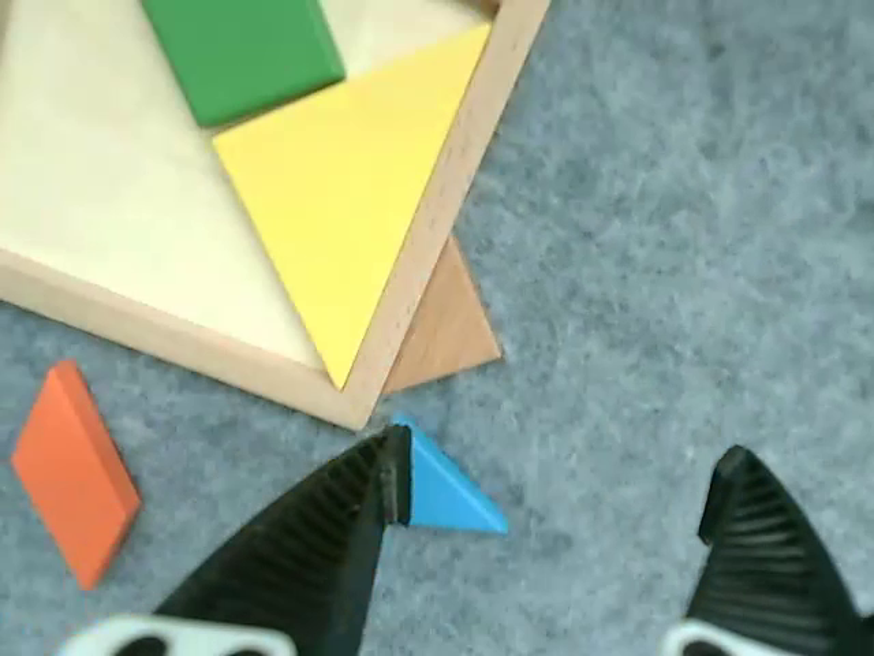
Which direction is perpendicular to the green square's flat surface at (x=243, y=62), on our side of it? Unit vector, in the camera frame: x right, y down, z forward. x=-0.02, y=0.29, z=-0.96
